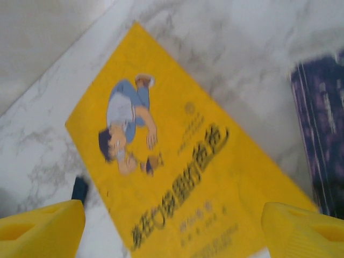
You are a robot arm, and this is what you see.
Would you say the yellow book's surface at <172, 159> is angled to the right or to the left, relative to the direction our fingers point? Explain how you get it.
Normal (right, down, forward): [-0.51, -0.11, -0.85]
Fingers: [0.01, -0.41, 0.91]
Result: Left
